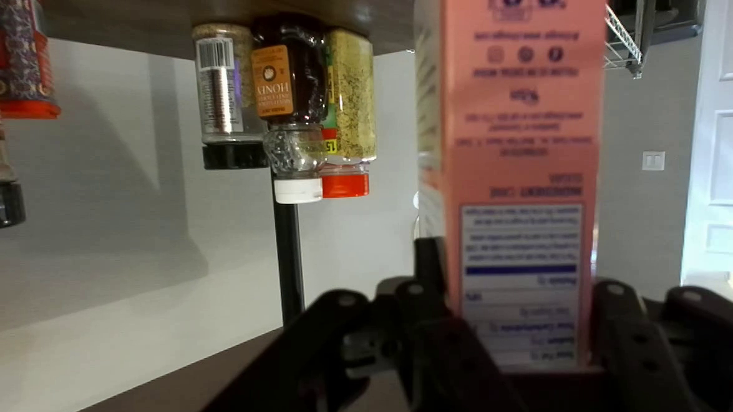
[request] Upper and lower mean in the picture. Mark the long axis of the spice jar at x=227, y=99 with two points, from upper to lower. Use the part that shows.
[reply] x=217, y=23 and x=236, y=169
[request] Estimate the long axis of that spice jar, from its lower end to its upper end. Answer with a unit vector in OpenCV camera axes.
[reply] x=-0.07, y=-0.98, z=-0.17
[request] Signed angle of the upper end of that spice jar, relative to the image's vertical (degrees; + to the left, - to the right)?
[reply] 7
